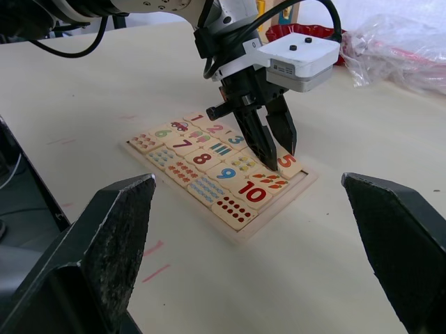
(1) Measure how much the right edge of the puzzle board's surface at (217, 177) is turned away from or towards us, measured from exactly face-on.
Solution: 1 deg away from us.
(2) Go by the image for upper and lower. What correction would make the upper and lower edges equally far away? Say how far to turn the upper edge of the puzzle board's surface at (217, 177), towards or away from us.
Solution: Turn it 48 deg towards us.
